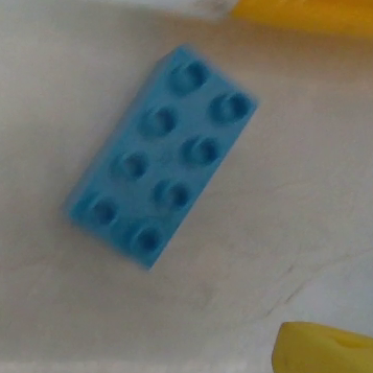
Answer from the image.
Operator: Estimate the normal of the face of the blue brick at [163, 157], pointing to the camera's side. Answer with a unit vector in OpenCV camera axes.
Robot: x=0.39, y=0.08, z=-0.92
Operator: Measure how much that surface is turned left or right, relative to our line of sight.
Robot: 20 degrees right
